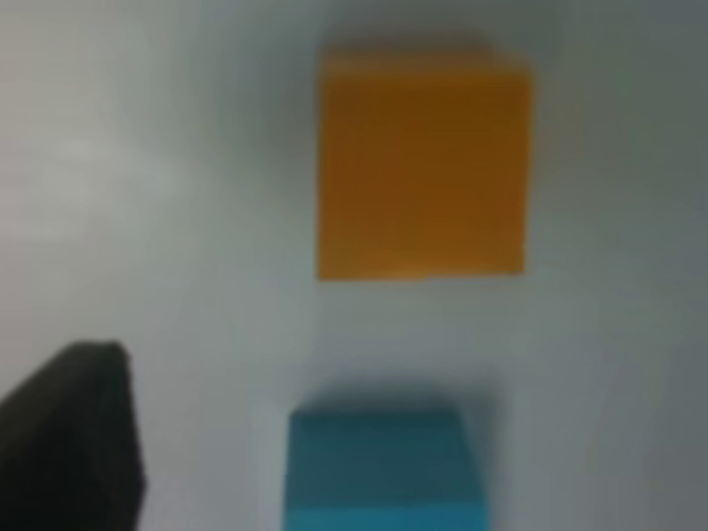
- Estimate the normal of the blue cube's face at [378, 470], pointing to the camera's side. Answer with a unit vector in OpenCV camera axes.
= [0.01, -0.94, -0.33]
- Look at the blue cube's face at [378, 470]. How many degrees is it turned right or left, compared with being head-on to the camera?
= 1 degree right
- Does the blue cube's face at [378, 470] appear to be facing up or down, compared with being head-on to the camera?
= up
